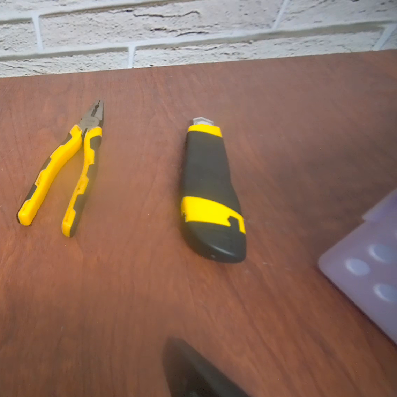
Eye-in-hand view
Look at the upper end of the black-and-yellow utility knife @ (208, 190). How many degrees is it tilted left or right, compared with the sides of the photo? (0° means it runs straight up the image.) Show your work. Ends: upper (201, 116); lower (215, 263)
Result: Left by 5 degrees.
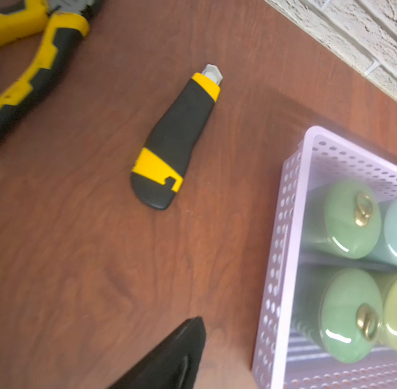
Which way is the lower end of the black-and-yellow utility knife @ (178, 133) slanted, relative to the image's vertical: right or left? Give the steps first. Ends: lower (140, 203); upper (214, 65)
Result: Left.
